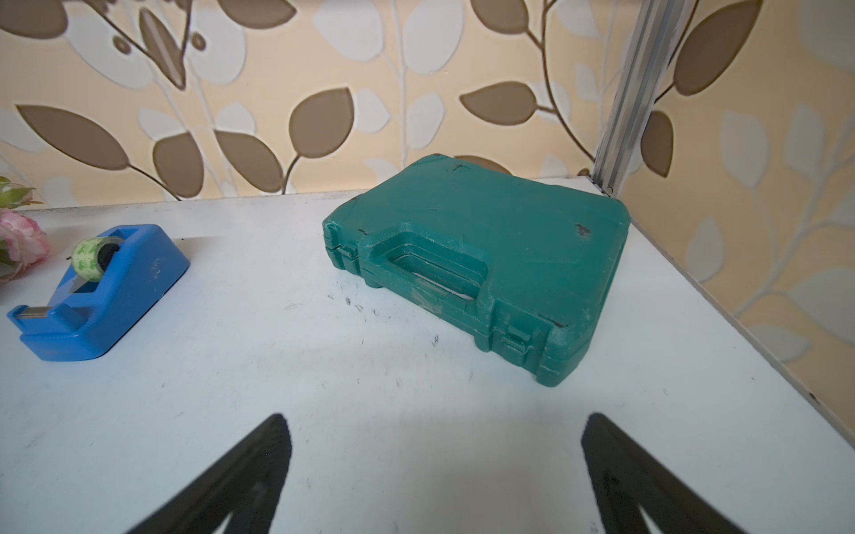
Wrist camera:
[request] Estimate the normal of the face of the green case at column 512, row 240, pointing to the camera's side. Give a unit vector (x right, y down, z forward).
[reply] [-0.06, -0.75, -0.66]
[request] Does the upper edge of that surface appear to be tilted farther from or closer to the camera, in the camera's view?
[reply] Farther
